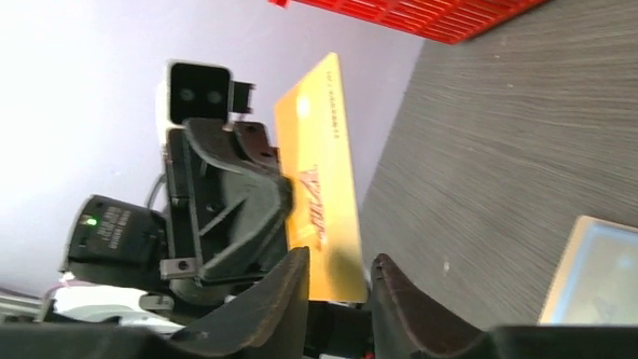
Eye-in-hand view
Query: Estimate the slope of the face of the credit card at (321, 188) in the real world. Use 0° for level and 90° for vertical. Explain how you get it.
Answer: Normal (right, down, forward): (-0.88, 0.00, -0.47)
Up: (-0.94, -0.29, -0.20)
Result: 23 degrees.
